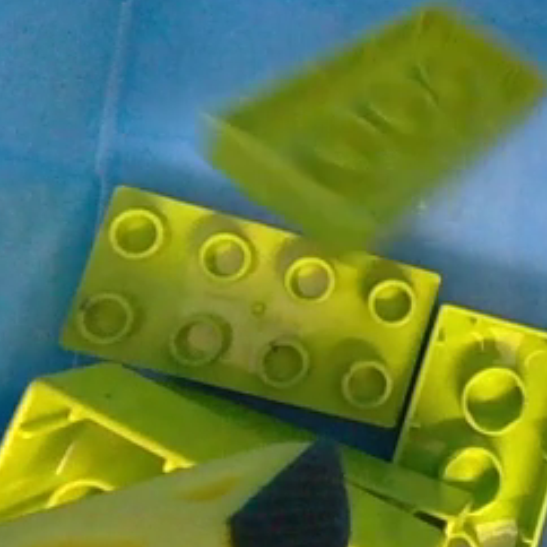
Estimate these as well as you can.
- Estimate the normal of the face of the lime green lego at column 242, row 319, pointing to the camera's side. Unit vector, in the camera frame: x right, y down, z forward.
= [-0.15, -0.03, -0.99]
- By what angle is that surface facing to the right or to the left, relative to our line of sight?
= 10° to the left
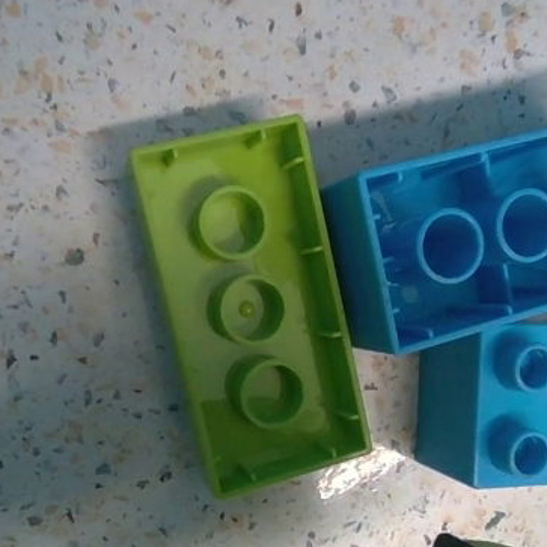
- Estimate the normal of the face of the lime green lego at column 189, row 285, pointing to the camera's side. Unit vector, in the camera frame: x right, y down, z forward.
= [0.25, -0.01, -0.97]
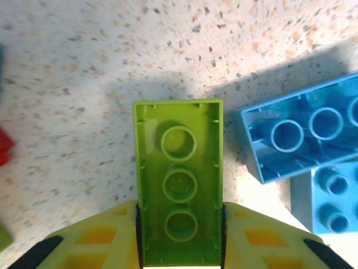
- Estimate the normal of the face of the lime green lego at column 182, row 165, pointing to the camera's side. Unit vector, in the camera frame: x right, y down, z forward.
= [-0.03, 0.12, -0.99]
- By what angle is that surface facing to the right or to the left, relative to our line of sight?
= 1° to the left
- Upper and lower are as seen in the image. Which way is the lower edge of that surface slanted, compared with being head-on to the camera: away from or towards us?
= away from us
